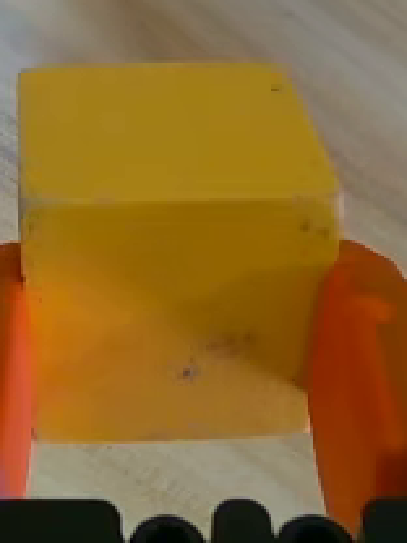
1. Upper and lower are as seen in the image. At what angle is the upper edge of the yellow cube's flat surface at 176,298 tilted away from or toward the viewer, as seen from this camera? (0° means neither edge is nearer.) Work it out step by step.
Normal (right, down, forward): (0.09, 0.56, -0.82)
Result: 36 deg toward
